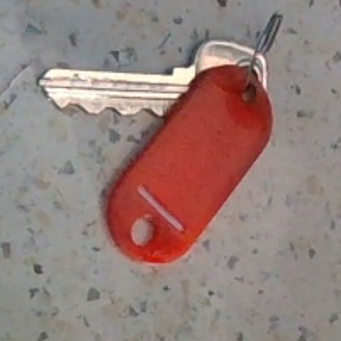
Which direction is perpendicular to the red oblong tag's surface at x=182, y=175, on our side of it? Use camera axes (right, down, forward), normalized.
(0.44, 0.01, -0.90)
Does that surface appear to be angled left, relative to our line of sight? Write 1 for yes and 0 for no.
0
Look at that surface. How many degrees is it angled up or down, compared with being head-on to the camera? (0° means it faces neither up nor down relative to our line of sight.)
Down by 1 degree.
